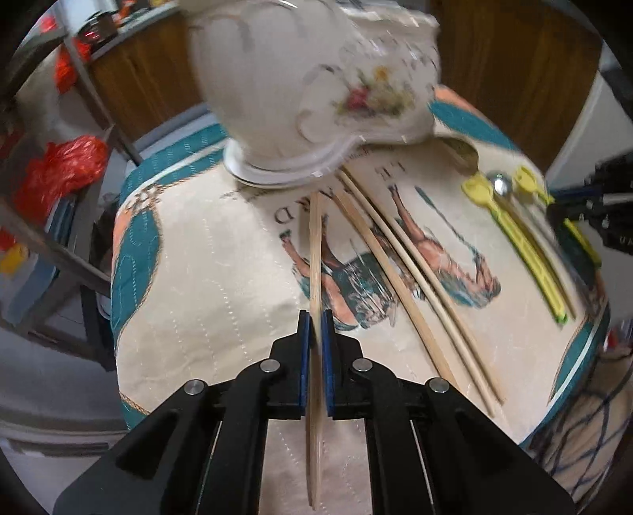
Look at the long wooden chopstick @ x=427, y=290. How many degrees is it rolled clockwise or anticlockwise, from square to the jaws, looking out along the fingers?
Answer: 34° anticlockwise.
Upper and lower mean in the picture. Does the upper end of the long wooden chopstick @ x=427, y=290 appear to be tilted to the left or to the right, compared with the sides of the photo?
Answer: To the left.
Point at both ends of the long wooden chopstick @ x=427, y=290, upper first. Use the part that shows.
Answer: x=340, y=173 and x=495, y=415
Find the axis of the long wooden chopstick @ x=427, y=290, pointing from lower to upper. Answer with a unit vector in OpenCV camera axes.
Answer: [-0.44, -0.78, 0.43]
